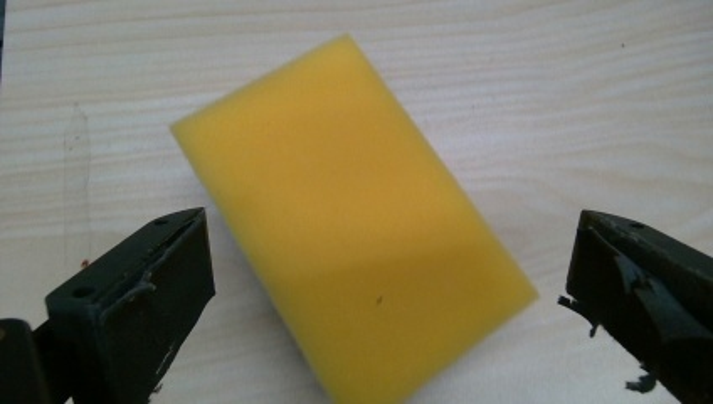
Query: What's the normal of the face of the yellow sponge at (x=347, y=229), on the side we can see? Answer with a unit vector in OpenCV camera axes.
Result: (0.04, -0.22, -0.98)
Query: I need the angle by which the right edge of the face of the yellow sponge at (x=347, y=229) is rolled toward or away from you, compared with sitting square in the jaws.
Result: 2 deg away
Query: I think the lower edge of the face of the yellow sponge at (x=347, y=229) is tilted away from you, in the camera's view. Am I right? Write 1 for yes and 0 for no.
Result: 0
